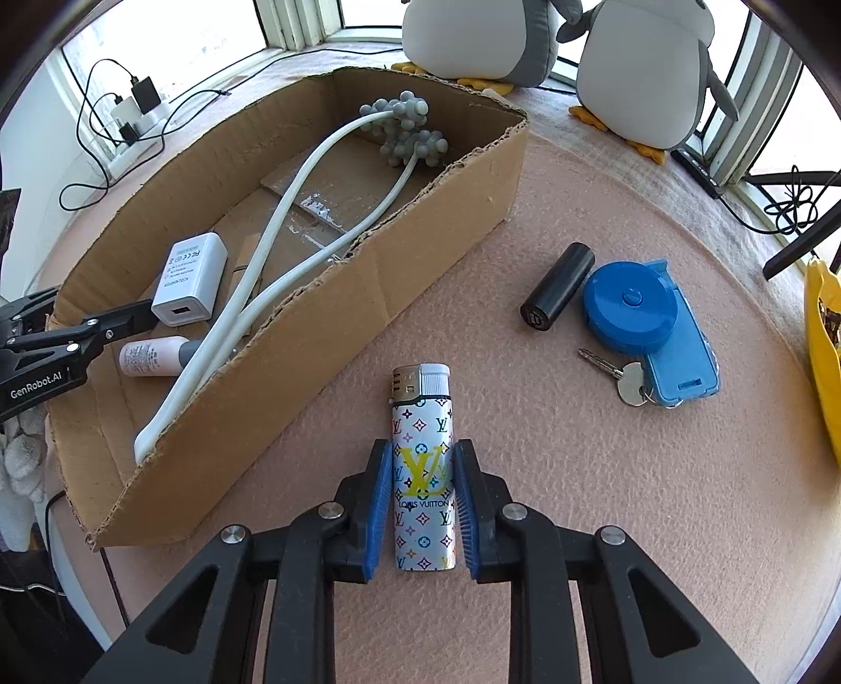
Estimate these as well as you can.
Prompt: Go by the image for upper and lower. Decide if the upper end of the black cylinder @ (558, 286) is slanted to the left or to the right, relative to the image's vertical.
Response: right

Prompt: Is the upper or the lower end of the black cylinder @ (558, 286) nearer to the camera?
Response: the lower end

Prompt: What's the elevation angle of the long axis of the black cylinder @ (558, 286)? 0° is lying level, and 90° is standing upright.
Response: 1°

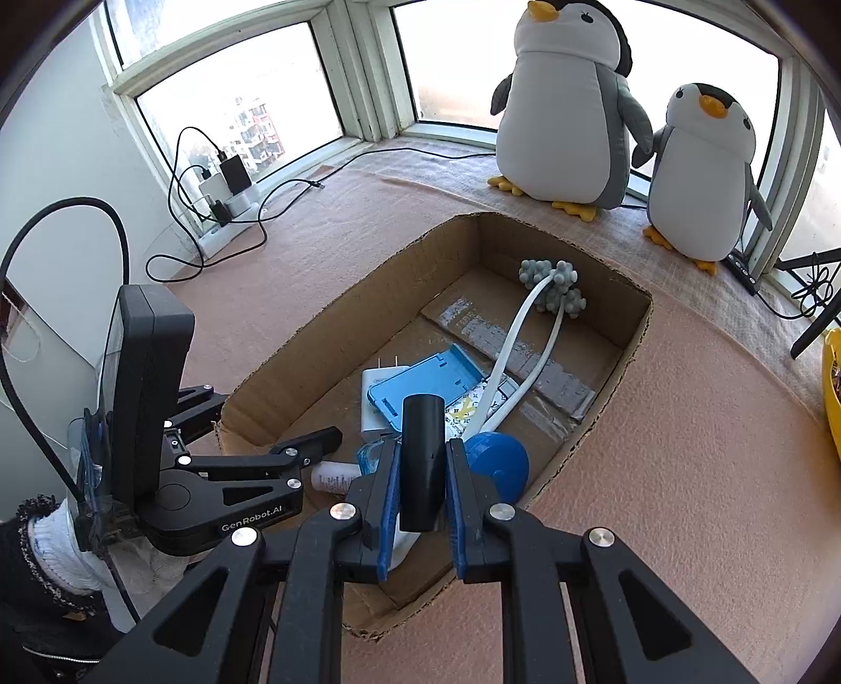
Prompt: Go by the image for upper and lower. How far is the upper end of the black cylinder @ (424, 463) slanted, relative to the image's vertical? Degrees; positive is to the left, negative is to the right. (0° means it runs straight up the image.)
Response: -3

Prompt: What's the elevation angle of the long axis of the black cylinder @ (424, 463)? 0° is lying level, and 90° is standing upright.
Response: 11°

